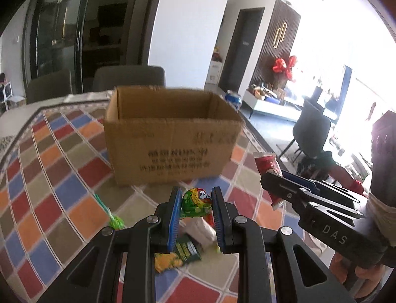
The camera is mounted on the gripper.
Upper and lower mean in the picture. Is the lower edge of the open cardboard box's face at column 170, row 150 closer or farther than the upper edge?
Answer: Farther
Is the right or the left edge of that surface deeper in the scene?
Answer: The right edge
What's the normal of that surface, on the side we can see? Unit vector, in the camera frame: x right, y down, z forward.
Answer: [0.29, 0.69, -0.66]
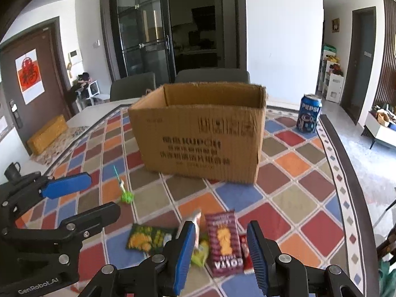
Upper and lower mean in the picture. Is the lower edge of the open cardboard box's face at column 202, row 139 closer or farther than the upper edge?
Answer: Farther
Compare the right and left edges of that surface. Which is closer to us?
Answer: The right edge
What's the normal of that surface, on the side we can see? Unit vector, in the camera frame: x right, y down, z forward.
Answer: [-0.32, 0.59, -0.74]
